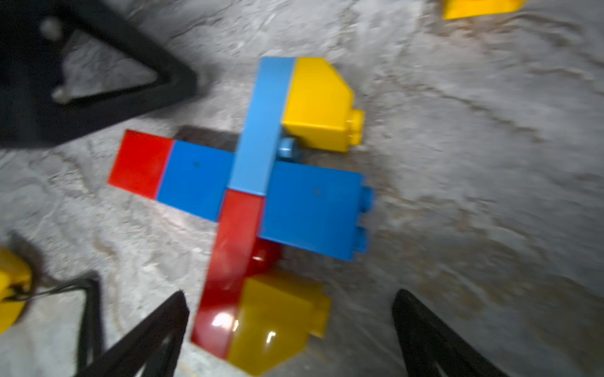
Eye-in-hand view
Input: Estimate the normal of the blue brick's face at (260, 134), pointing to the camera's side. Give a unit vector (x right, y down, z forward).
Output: (-0.22, -0.17, -0.96)
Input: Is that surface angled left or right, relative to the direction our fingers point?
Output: Left
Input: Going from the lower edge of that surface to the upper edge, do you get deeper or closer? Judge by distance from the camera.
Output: Deeper
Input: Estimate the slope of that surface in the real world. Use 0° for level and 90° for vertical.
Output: 1 degree
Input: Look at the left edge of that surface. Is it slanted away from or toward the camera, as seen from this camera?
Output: Away from the camera
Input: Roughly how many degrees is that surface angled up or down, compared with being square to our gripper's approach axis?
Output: 38 degrees up
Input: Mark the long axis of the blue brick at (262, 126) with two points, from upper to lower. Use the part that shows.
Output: (279, 52) and (246, 192)
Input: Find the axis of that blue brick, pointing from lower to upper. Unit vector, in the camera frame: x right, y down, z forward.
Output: (0.22, -0.97, 0.12)
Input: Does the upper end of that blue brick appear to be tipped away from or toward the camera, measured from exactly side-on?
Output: Away from the camera
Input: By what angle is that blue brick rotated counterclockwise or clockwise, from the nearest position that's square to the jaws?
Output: 15 degrees clockwise
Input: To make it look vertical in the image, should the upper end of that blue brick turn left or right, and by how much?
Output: Turn it 13 degrees left
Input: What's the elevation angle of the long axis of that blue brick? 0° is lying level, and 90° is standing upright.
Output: 1 degree
